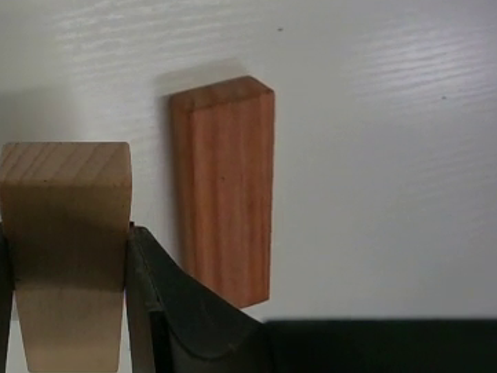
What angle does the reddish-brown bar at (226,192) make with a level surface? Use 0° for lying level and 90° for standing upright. 1 degree
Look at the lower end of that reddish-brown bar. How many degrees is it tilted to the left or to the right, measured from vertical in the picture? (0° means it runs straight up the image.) To the right by 3 degrees
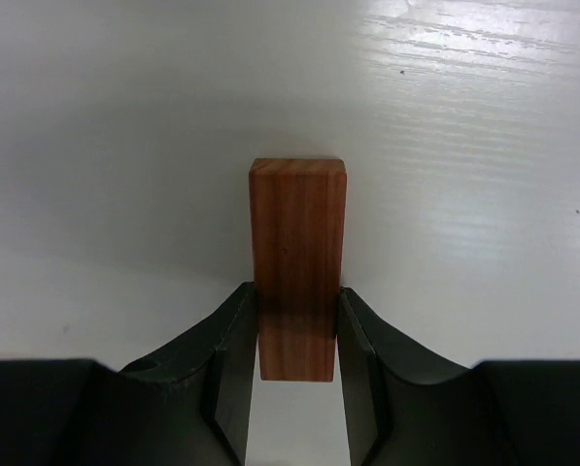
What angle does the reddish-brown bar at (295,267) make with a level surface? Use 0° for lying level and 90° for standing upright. 2 degrees
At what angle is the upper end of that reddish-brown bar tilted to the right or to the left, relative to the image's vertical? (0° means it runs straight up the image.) To the right by 1 degree
